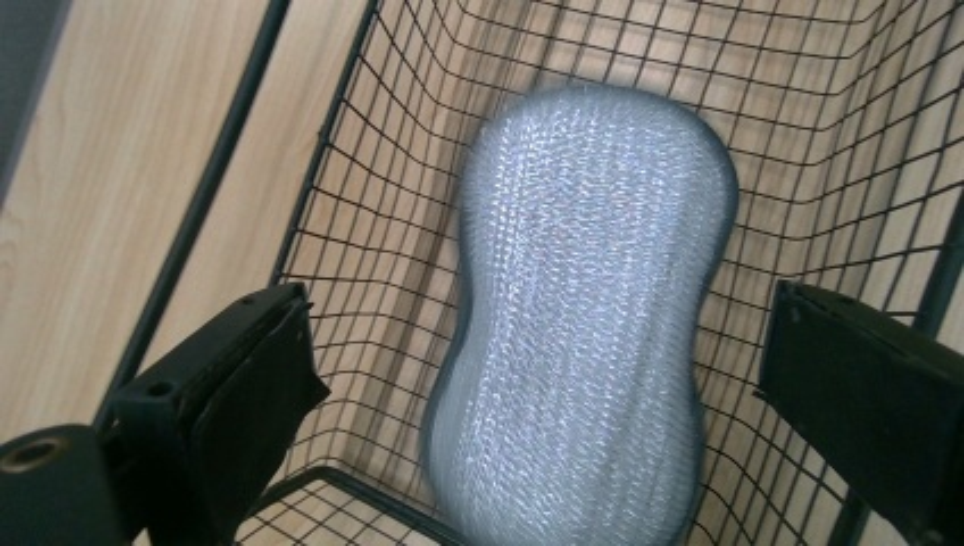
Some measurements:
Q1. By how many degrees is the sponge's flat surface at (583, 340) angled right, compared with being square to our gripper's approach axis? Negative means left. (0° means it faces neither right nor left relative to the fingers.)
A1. -13

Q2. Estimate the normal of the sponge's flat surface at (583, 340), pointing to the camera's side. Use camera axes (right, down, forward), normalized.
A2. x=-0.20, y=-0.12, z=-0.97

